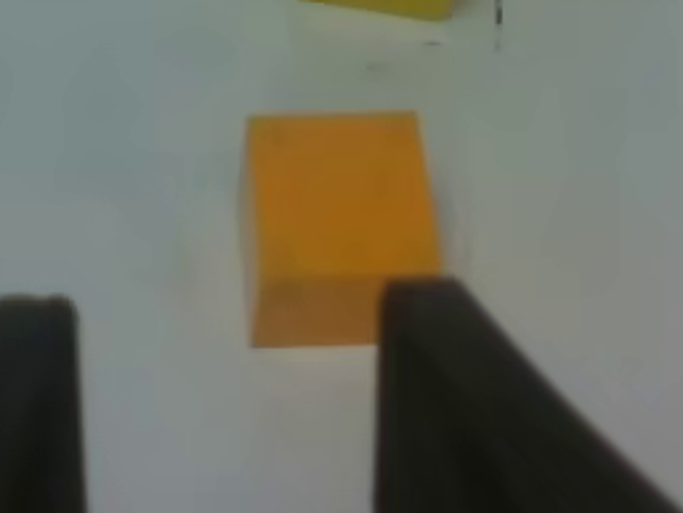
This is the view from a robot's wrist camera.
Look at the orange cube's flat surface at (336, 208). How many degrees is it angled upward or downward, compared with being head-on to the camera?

27 degrees up

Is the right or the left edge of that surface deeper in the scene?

right

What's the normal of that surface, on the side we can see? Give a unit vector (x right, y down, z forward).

[0.15, -0.42, -0.90]

